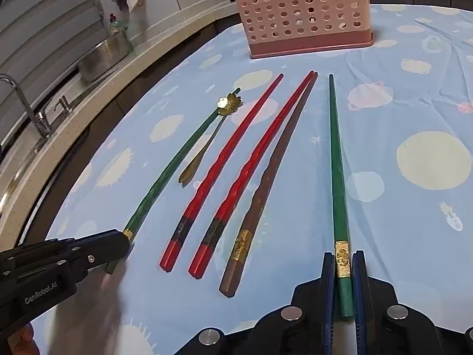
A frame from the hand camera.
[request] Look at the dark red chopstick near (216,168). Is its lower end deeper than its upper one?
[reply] No.
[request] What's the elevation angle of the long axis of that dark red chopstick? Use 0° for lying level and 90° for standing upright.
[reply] 0 degrees.
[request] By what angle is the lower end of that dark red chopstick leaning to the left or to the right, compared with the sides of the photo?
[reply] To the left by 31 degrees.
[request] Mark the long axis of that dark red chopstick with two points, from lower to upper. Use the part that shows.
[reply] (164,270) and (282,73)
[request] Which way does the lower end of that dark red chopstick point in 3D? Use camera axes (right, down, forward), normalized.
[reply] x=-0.41, y=0.74, z=-0.53
